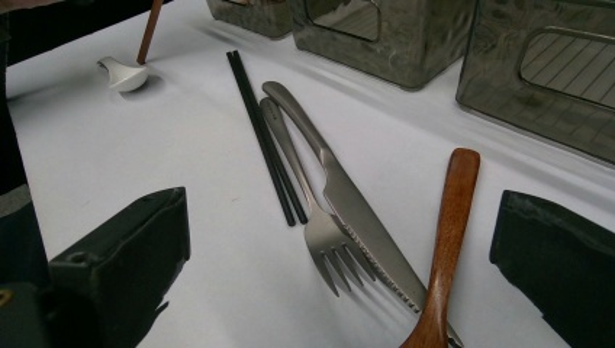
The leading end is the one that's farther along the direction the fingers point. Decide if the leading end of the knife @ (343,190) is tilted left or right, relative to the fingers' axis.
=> Left.
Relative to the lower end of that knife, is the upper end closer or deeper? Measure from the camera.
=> Deeper.
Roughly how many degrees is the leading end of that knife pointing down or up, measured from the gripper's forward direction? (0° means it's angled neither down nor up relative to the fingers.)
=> Up by 27 degrees.
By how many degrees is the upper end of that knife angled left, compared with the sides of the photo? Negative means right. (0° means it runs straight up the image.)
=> 31
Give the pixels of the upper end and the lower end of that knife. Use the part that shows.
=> (274,76) and (417,313)
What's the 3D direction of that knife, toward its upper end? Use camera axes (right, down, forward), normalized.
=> (-0.34, -0.66, 0.67)
